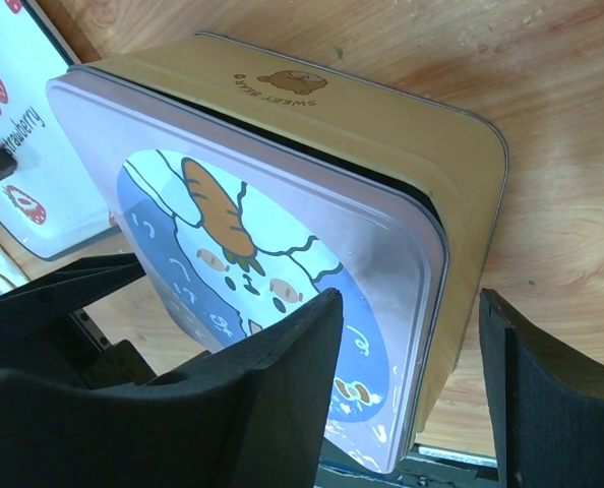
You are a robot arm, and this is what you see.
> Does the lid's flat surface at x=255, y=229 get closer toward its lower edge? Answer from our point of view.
No.
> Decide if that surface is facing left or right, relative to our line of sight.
Left.
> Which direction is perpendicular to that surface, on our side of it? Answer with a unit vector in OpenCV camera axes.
(-0.63, 0.59, -0.50)
